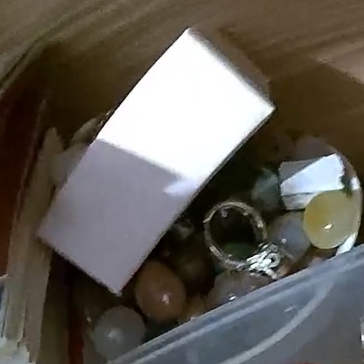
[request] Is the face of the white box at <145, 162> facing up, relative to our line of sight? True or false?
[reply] false
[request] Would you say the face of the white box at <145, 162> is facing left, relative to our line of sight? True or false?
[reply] true
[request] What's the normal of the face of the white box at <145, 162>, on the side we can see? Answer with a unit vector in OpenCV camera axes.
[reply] x=-0.10, y=0.36, z=-0.93
